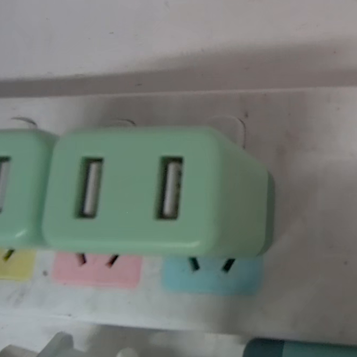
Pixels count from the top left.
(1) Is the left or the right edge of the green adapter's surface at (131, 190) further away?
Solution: The left edge
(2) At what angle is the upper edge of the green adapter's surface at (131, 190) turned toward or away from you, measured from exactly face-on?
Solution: 10 deg away from me
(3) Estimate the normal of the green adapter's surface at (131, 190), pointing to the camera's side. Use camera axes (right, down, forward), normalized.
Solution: (-0.48, -0.17, -0.86)
